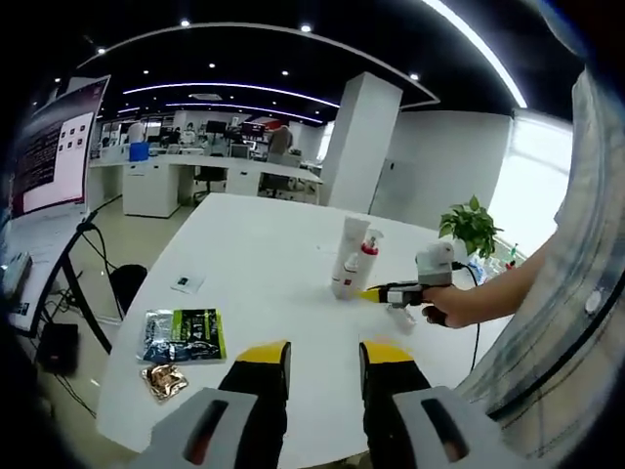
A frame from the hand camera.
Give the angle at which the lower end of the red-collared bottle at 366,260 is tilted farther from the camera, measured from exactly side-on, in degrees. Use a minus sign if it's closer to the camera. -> 3
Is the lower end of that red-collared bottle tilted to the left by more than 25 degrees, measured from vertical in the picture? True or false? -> False.
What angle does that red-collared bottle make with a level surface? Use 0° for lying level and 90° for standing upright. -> 68 degrees.
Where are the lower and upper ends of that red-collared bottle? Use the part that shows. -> 358,290 and 374,229
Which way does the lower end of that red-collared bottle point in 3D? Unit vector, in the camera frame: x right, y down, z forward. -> [-0.24, 0.97, 0.00]
